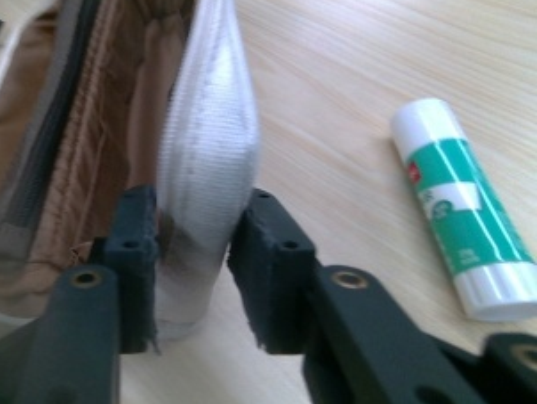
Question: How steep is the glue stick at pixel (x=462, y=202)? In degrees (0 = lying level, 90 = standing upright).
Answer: 0°.

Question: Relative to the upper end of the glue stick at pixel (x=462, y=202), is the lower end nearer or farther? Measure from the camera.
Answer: Nearer.

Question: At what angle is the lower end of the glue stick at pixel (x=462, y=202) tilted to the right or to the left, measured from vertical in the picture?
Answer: 27° right.

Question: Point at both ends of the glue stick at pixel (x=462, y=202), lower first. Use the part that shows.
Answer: (x=522, y=319) and (x=411, y=102)

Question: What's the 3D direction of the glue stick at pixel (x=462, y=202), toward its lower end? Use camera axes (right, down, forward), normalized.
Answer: x=0.15, y=0.85, z=-0.51

